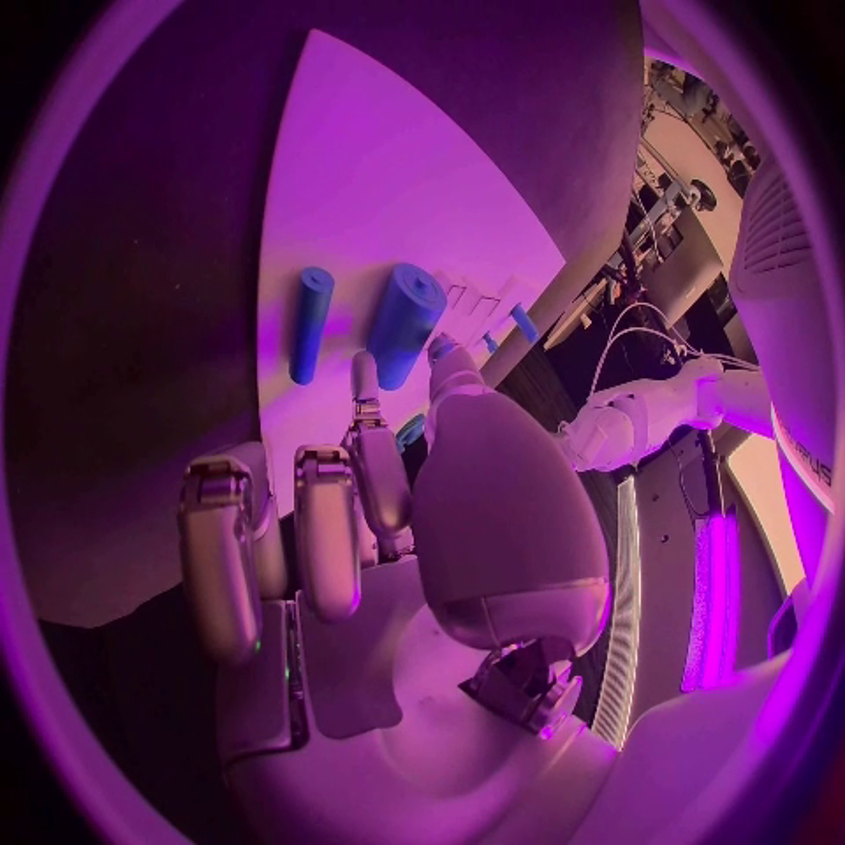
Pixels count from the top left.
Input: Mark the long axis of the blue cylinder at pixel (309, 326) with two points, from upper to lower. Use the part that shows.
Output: (320, 268) and (300, 384)
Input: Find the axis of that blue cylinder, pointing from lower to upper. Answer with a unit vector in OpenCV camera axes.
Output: x=0.48, y=-0.54, z=-0.69
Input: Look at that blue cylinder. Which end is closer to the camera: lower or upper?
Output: upper
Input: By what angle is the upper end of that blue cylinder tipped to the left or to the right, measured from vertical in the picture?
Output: 10 degrees right
